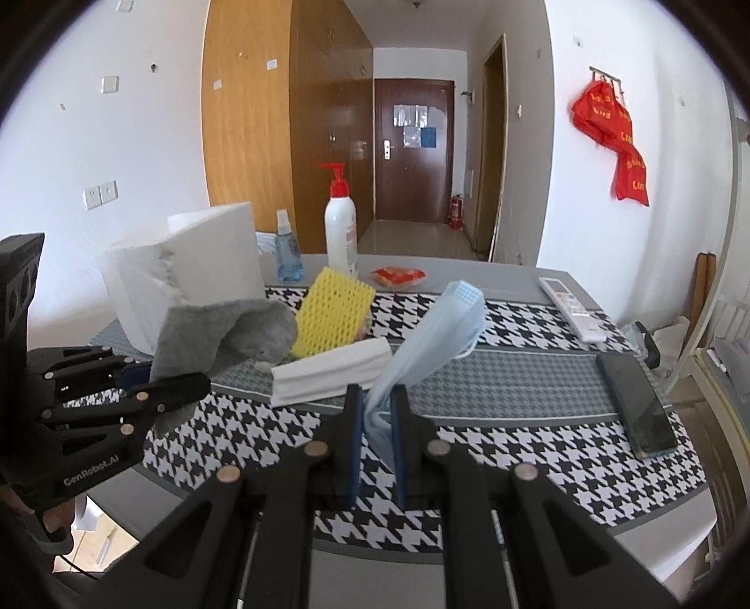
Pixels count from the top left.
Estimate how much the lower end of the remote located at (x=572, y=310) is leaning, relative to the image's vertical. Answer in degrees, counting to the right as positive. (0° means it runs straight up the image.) 39
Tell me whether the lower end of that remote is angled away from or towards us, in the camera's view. Towards us
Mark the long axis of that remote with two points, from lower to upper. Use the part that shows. (x=600, y=346) and (x=542, y=275)
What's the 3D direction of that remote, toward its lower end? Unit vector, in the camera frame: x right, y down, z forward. x=-0.09, y=0.50, z=-0.86
